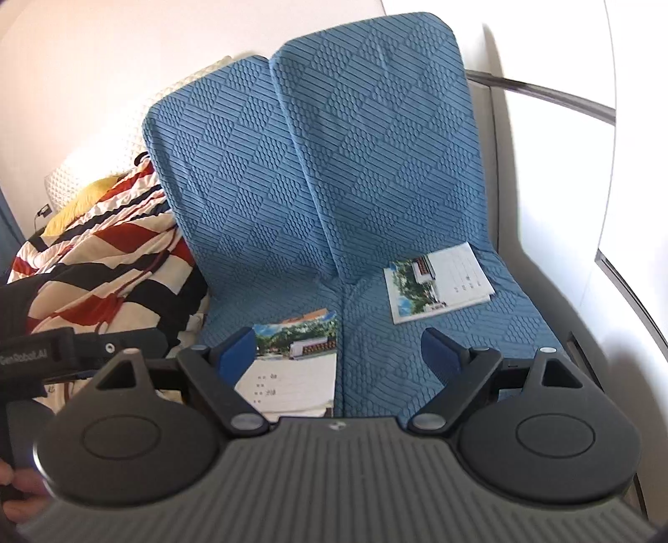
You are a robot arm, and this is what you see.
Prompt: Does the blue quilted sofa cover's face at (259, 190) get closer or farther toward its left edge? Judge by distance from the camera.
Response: Farther.

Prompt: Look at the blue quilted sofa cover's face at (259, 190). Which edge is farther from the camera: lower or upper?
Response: Lower.

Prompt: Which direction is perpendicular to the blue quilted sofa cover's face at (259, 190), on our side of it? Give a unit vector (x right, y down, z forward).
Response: (-0.11, 0.56, -0.82)

